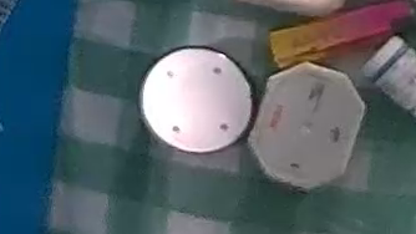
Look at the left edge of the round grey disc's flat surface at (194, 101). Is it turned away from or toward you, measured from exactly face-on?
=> Away.
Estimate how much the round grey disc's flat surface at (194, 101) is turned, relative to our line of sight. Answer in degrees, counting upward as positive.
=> -1
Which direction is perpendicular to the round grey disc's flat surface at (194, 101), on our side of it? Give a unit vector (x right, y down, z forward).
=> [-0.20, 0.05, -0.98]
